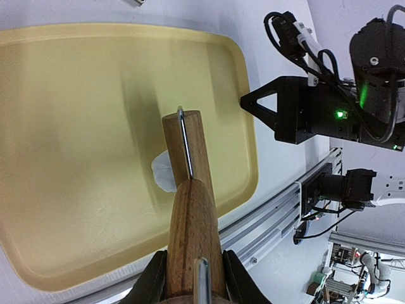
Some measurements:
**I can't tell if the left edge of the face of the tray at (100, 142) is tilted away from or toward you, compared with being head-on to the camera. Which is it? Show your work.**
Normal (right, down, forward): x=0.64, y=0.04, z=-0.77
Result: Toward

